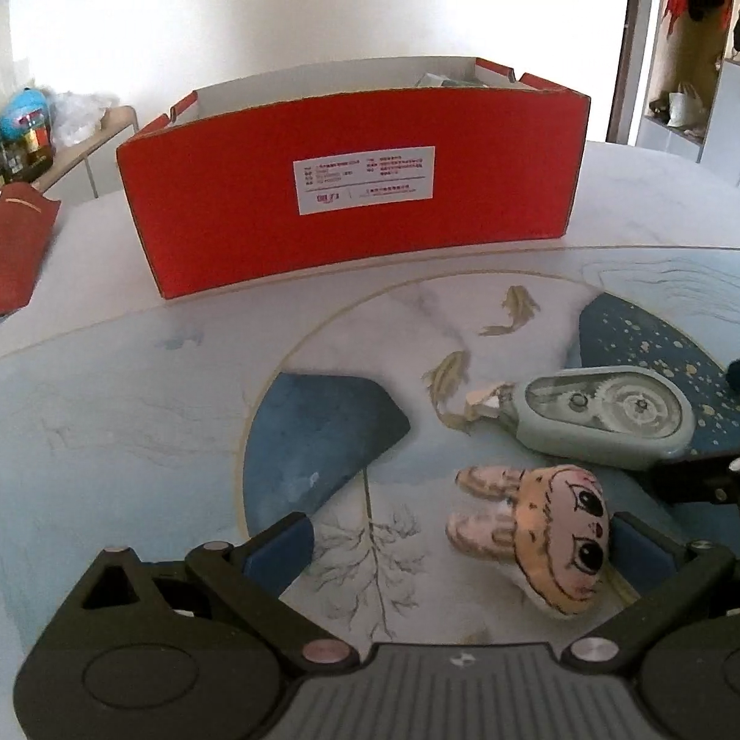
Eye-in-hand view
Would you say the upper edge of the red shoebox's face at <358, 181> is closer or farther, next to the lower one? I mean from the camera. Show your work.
Normal (right, down, forward): x=0.16, y=0.72, z=-0.68
Result: closer

